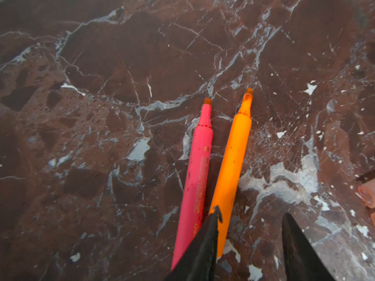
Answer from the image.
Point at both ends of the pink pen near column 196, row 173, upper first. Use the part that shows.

column 208, row 98 and column 181, row 269

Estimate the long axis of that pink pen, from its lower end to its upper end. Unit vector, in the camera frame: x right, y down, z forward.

[0.16, -0.97, 0.18]

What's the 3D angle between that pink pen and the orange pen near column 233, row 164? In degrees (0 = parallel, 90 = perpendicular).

6 degrees

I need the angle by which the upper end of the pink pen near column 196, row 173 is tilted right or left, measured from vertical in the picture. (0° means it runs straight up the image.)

9 degrees right

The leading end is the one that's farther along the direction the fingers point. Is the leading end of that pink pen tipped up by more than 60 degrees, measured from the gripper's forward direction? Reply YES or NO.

NO

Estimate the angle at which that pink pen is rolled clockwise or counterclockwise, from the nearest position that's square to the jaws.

7 degrees clockwise

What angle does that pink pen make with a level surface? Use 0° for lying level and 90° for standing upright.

0 degrees

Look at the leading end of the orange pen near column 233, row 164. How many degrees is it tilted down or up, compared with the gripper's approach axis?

46 degrees up

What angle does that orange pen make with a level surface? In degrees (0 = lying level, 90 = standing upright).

1 degree

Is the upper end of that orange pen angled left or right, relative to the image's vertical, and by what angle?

11 degrees right

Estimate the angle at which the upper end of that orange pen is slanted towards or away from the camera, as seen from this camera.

5 degrees away from the camera

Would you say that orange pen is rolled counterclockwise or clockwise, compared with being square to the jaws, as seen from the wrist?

clockwise

